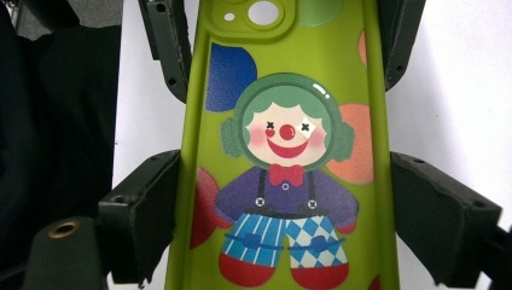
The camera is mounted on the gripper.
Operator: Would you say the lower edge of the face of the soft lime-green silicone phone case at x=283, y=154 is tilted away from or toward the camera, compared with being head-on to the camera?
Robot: Toward the camera.
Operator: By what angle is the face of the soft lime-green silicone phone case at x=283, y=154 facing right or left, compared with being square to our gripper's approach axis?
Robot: 2° left.
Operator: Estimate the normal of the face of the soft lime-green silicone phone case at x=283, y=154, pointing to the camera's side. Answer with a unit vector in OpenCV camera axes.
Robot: x=-0.02, y=-0.24, z=-0.97
